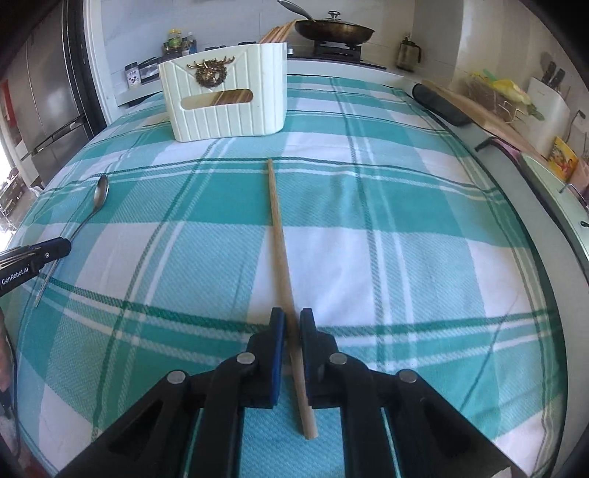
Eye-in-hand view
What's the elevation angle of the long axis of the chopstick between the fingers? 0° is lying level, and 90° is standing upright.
0°
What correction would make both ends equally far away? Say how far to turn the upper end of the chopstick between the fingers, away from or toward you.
turn it 36° toward me
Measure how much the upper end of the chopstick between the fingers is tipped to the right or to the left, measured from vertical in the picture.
8° to the left
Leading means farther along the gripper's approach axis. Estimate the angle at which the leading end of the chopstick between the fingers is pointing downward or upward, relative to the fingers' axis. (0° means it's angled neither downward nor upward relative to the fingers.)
40° upward
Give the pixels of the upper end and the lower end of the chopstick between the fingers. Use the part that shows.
[269, 159] and [308, 439]
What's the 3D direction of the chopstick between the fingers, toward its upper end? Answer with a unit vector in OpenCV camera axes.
x=-0.14, y=-0.77, z=0.62
